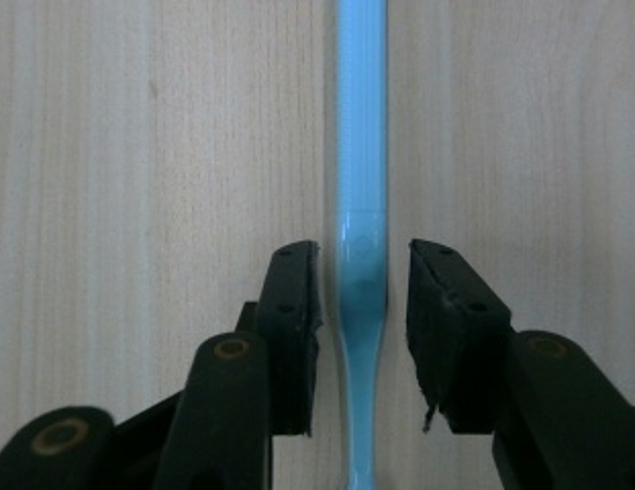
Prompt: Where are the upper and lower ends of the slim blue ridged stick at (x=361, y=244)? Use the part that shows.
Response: (x=361, y=0) and (x=360, y=489)

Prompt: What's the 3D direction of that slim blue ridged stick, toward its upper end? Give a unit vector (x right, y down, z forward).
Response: [0.00, -1.00, 0.01]

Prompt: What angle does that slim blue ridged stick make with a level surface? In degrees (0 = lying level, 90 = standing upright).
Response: 1 deg

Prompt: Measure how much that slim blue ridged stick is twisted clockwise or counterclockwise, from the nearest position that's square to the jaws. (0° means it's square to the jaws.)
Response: 0 deg

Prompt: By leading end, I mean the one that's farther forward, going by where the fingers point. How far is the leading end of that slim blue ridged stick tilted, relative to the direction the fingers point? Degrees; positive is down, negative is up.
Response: -72

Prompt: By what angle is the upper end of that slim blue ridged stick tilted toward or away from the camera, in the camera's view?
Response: 0 deg

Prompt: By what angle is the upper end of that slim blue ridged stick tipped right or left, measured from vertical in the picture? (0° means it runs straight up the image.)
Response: 0 deg

